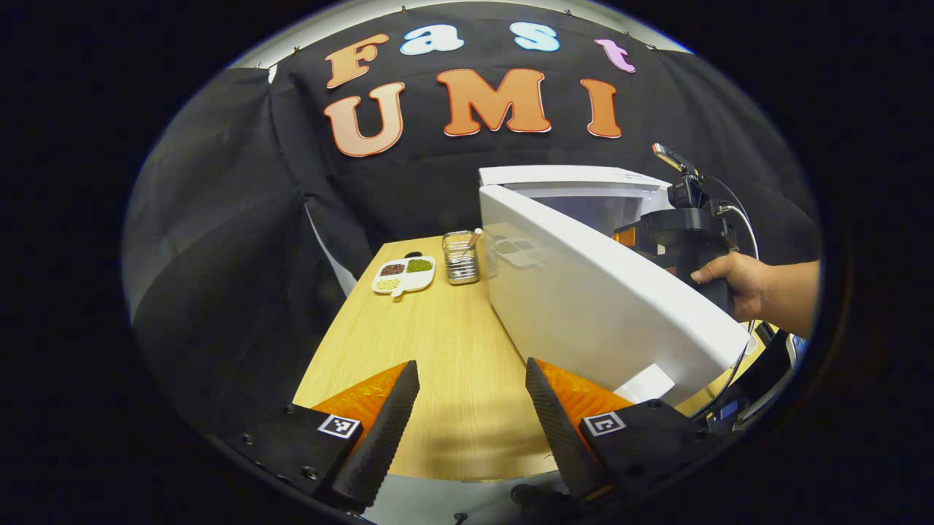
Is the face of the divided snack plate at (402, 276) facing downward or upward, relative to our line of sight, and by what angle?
upward by 56°
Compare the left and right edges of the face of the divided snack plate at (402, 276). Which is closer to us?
the right edge
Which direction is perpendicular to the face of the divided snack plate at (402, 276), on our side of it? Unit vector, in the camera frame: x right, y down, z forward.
[-0.10, -0.84, -0.53]
